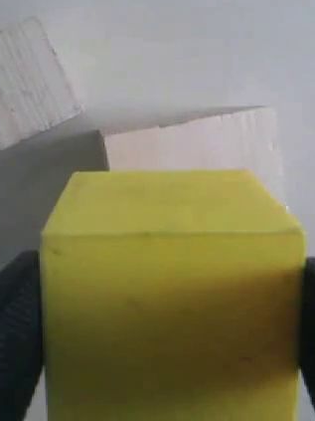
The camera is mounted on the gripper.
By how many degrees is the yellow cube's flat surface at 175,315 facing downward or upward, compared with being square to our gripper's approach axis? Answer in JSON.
{"direction": "up", "degrees": 11}
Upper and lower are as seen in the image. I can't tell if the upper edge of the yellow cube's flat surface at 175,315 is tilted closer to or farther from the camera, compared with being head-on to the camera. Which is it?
Closer
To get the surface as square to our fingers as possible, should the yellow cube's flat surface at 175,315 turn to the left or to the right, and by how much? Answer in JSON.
{"turn": "left", "degrees": 4}
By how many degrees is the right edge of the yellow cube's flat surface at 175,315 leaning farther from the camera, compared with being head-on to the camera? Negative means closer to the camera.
5
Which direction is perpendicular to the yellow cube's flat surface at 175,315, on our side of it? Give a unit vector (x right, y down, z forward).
x=0.04, y=0.27, z=-0.96
